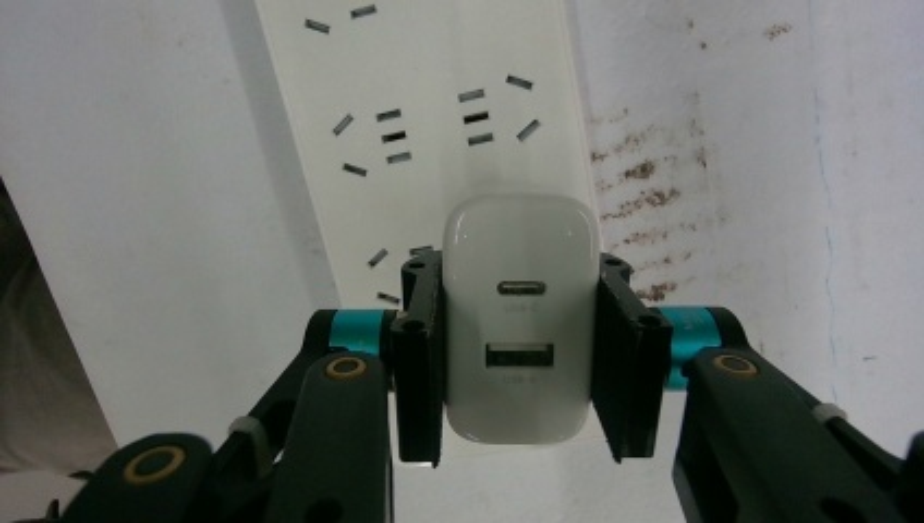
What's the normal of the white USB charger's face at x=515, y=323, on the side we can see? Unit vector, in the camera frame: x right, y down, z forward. x=-0.04, y=0.16, z=-0.99
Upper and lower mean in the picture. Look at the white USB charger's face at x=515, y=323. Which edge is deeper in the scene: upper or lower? Lower
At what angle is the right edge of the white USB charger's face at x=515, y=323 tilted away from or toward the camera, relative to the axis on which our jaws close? Toward by 3 degrees
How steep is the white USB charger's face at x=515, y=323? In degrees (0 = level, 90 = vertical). 4 degrees
